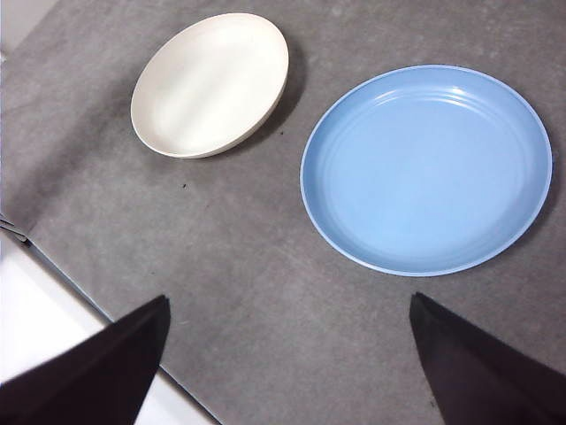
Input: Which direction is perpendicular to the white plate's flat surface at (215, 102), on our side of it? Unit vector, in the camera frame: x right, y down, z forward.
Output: x=-0.36, y=-0.39, z=-0.85
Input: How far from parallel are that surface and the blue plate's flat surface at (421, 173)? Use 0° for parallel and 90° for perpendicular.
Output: 3 deg
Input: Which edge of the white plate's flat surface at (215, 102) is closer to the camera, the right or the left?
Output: The right edge
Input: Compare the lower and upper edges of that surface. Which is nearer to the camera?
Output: The lower edge
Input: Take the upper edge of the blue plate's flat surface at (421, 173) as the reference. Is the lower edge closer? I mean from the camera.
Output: Yes
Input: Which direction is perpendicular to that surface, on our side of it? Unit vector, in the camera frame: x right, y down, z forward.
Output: x=-0.32, y=-0.36, z=-0.87
